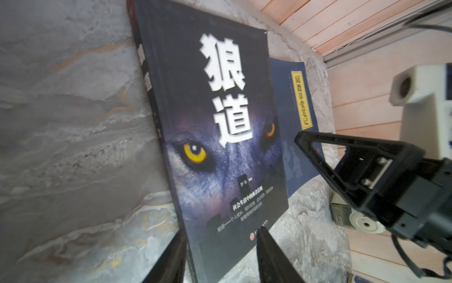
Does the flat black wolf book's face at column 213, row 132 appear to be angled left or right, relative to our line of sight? Right
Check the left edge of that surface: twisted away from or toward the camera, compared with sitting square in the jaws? Toward
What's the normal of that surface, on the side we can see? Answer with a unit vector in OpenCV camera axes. (0.65, -0.06, -0.76)
